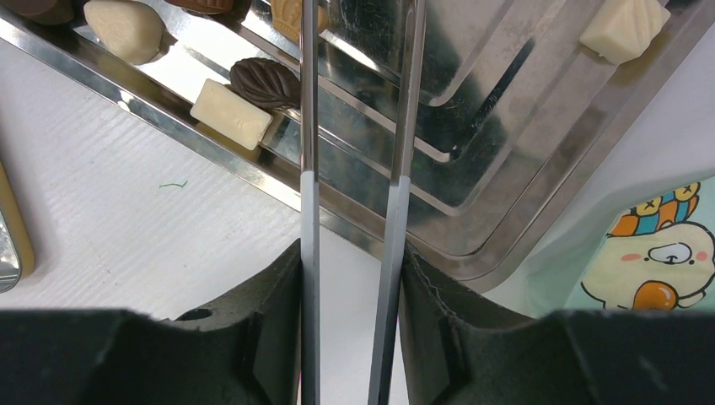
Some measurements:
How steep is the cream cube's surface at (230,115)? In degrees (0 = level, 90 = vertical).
2 deg.

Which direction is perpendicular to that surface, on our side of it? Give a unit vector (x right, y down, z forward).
(-0.03, 0.27, -0.96)

